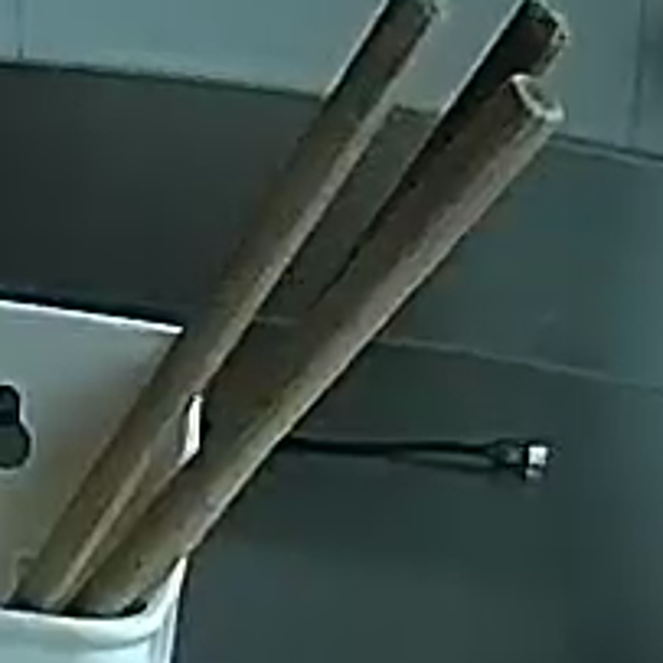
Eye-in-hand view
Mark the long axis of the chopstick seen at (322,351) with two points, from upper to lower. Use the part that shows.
(535,78) and (99,623)

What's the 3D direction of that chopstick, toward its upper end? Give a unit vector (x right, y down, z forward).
(0.54, -0.65, -0.53)

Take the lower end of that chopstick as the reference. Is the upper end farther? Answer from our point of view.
No

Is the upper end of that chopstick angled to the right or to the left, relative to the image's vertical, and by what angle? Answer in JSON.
{"direction": "right", "degrees": 39}

